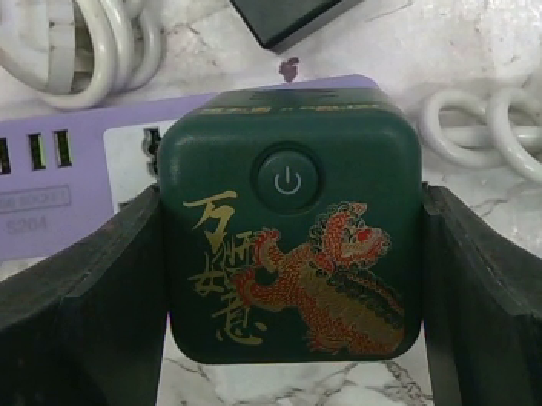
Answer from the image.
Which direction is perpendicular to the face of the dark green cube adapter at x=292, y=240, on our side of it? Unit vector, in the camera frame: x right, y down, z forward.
(-0.09, 0.21, -0.97)

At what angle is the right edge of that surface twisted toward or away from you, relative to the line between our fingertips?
away by 1°

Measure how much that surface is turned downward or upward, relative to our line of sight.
down by 15°

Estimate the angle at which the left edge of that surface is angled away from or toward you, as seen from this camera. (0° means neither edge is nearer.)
away by 3°

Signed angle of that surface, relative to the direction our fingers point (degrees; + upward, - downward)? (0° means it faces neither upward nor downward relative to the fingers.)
45

